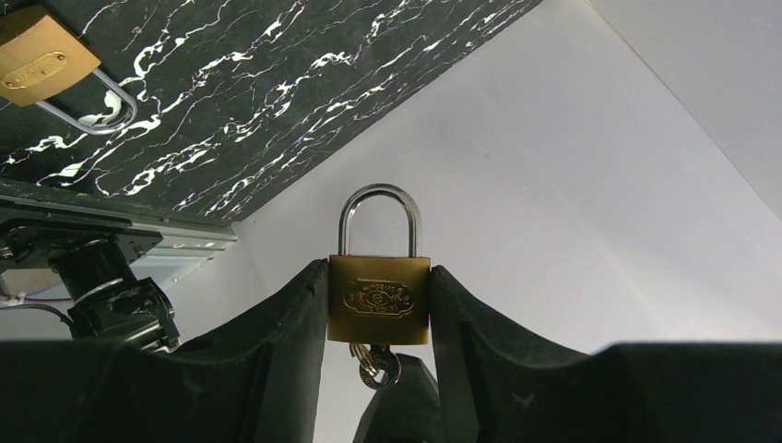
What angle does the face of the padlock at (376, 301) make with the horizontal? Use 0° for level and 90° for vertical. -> 89°
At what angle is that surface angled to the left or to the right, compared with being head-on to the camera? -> 6° to the left
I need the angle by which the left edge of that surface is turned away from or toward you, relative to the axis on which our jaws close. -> 5° away from me
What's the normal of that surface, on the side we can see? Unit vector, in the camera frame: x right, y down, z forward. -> (-0.07, -0.10, -0.99)
